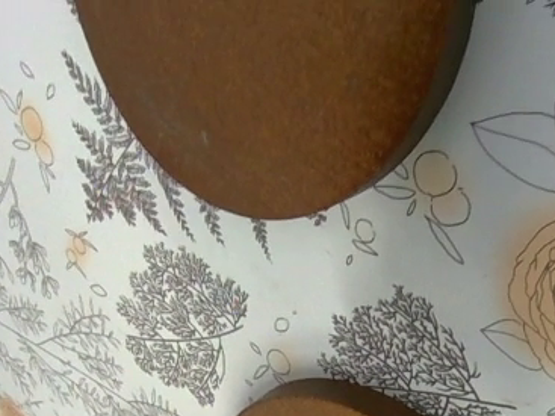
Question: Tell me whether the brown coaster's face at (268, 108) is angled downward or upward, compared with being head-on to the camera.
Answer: downward

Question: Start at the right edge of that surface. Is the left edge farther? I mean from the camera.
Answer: yes

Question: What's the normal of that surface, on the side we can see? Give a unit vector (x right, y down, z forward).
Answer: (-0.64, 0.28, -0.72)

